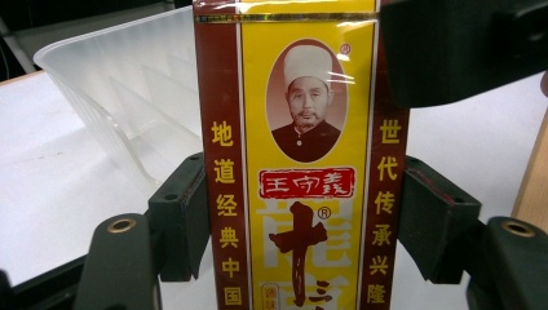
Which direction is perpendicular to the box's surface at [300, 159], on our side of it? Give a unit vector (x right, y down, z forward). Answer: (-0.02, 0.26, -0.97)
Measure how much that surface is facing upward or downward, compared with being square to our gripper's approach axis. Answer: Up by 3°.
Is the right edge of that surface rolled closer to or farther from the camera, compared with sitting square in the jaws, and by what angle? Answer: Closer by 1°.
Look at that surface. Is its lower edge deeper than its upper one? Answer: Yes.
